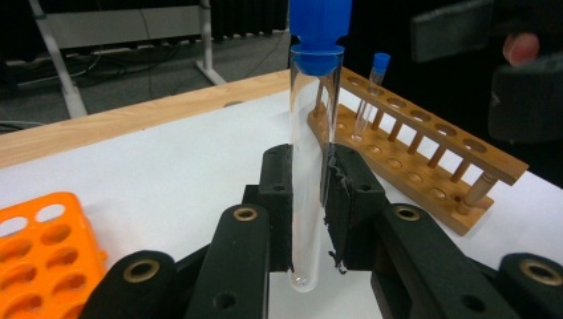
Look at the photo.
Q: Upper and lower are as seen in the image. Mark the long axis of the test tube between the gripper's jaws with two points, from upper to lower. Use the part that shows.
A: <316, 46> and <303, 292>
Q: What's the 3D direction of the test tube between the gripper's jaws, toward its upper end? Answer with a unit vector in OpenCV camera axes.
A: [0.00, -0.87, -0.50]
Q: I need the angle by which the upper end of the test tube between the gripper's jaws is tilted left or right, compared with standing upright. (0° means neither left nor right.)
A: 10 deg left
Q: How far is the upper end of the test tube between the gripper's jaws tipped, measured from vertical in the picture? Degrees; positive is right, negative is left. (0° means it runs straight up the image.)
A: 3
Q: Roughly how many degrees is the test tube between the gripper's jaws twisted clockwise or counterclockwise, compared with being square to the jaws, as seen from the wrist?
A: 0 deg
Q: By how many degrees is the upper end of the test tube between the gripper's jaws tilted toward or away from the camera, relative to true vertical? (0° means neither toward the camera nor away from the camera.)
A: 9 deg away from the camera
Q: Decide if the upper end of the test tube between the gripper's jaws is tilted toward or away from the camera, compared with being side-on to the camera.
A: toward the camera
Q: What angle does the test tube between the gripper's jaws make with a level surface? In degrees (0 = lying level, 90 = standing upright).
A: 77 deg
